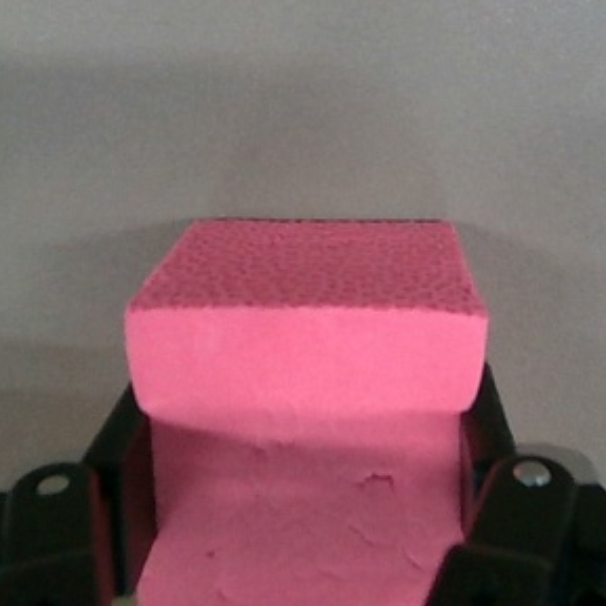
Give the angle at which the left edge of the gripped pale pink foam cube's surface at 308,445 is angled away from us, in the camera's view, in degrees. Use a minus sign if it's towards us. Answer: 4
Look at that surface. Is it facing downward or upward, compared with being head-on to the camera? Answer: Downward.
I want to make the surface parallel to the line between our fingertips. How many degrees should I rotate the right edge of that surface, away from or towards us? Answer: Turn it 1° away from us.
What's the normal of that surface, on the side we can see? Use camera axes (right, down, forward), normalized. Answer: x=-0.07, y=0.34, z=-0.94
